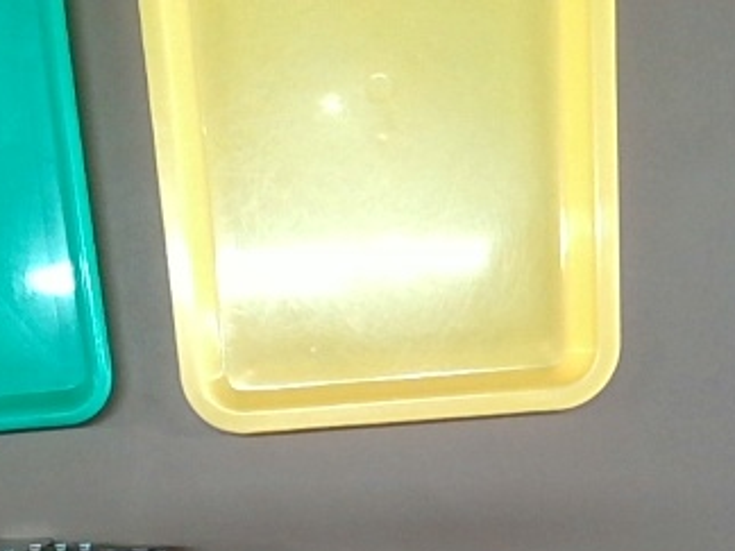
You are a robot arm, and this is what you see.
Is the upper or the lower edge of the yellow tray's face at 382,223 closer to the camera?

lower

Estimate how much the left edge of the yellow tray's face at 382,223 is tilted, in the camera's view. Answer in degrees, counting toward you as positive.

3

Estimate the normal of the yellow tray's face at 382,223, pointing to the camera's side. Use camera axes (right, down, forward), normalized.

[0.04, -0.10, -0.99]

